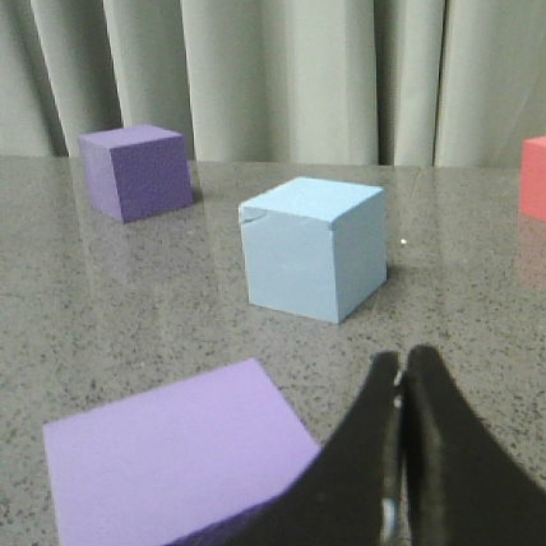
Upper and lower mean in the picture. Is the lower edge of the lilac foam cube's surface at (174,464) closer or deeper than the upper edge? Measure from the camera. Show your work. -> Normal (right, down, forward): x=-0.08, y=-0.90, z=-0.43
Result: closer
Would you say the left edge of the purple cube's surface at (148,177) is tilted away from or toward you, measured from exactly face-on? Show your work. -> Normal (right, down, forward): x=0.61, y=0.27, z=-0.75
Result: toward
